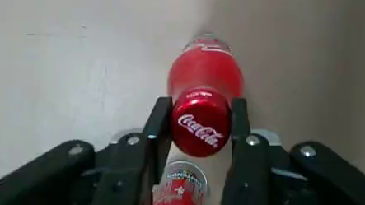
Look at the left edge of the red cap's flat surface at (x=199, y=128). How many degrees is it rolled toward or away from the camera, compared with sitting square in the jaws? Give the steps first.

Normal (right, down, forward): x=-0.08, y=0.35, z=-0.93
Line between the fingertips: x=0.99, y=0.02, z=-0.13
Result: toward the camera by 2 degrees

